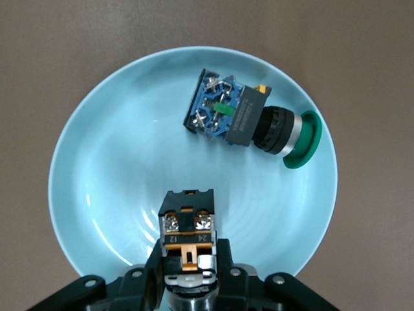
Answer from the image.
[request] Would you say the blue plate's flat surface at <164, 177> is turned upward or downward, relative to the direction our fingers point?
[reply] Down.
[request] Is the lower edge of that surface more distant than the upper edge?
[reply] Yes.
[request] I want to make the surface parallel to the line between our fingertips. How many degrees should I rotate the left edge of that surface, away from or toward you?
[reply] Turn it away from me by 8°.
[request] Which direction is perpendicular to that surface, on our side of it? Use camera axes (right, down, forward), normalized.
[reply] [0.14, 0.22, -0.97]
